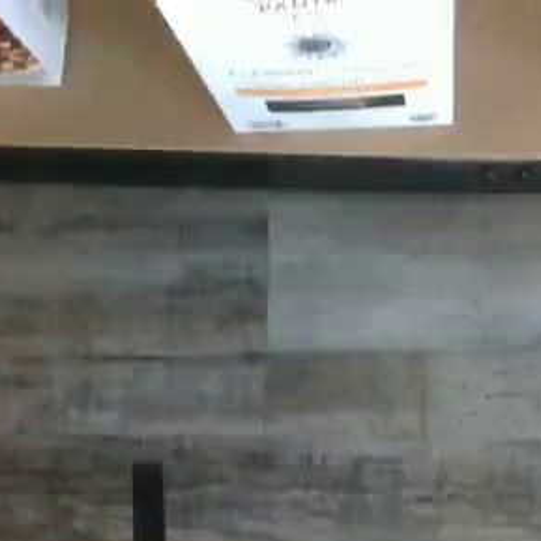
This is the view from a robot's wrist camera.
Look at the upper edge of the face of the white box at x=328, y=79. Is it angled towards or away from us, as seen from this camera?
Towards

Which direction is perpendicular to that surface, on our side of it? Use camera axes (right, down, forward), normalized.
[0.04, 0.98, -0.21]

